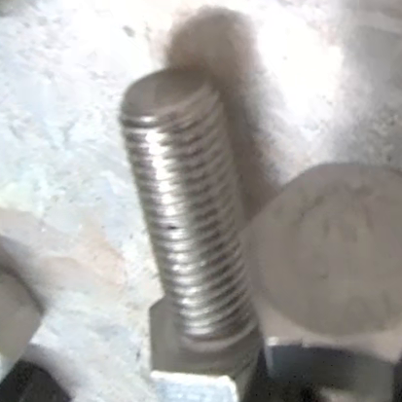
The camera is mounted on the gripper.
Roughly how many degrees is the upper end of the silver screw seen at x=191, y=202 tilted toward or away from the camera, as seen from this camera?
31 degrees toward the camera.
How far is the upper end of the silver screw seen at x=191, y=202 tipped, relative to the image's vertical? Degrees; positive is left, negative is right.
12
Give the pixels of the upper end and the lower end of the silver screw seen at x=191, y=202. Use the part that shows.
x=164, y=69 and x=221, y=347
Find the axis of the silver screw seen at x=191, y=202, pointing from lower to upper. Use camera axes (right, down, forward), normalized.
[-0.21, -0.84, -0.50]
